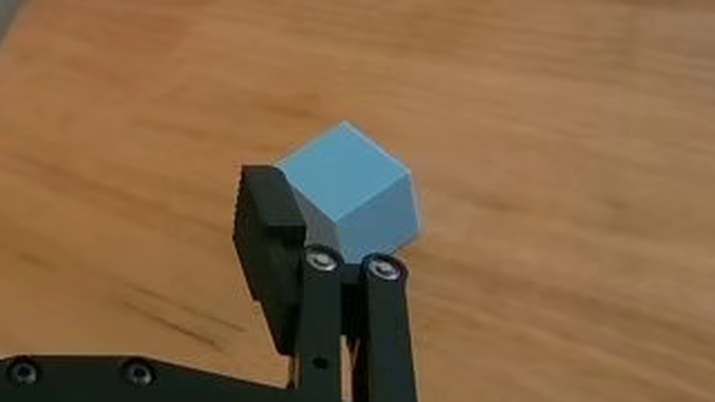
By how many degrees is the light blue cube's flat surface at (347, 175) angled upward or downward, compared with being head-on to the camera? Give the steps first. Normal (right, down, forward): [-0.11, -0.62, -0.77]
Result: upward by 40 deg
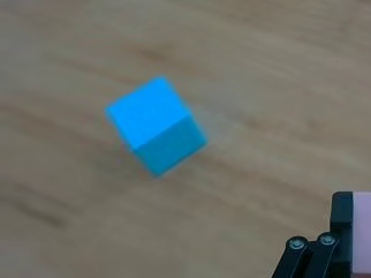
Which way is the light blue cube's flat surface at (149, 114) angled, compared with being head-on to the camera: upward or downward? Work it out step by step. Normal (right, down, forward): [-0.31, -0.46, -0.84]
Result: upward
